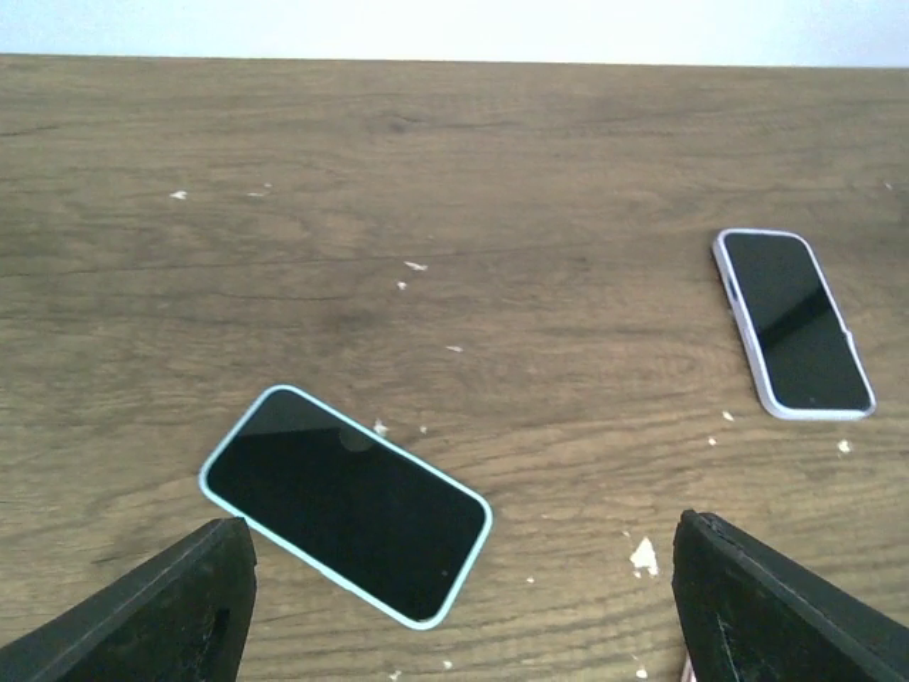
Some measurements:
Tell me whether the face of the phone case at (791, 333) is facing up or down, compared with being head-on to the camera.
Up
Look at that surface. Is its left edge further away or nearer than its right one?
Nearer
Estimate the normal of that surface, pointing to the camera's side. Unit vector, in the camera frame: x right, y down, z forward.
(0.10, -0.49, -0.87)
